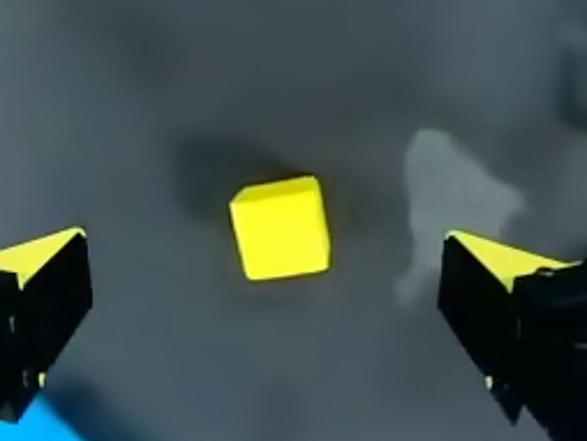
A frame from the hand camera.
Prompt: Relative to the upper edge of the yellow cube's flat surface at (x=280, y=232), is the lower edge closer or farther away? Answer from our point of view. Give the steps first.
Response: Normal (right, down, forward): x=-0.07, y=0.30, z=-0.95
Result: Farther away.

